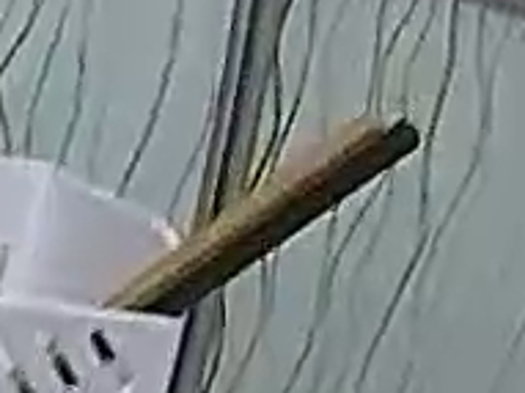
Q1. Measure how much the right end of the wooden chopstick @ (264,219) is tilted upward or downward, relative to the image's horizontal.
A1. 34 deg up

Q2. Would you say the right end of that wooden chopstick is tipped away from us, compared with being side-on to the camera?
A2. no

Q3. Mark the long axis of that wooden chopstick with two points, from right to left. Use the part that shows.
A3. (413,118) and (113,321)

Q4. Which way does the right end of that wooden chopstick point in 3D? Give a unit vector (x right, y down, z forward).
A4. (0.81, -0.55, -0.22)

